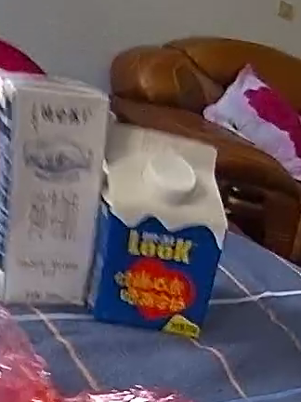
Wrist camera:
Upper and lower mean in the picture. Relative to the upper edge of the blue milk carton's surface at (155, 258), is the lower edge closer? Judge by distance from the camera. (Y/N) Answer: N
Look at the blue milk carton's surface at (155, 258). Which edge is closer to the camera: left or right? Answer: left
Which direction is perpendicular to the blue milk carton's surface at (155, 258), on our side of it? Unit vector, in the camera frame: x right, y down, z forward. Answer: [0.26, 0.29, -0.92]
